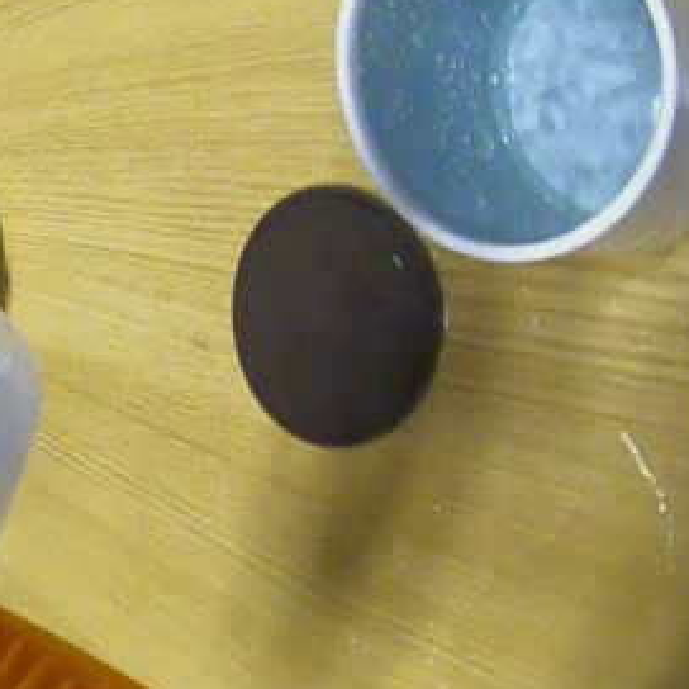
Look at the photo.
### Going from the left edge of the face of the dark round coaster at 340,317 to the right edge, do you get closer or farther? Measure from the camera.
closer

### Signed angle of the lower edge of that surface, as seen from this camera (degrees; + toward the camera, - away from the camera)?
-8

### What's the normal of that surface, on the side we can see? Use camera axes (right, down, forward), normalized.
[-0.53, 0.13, -0.84]

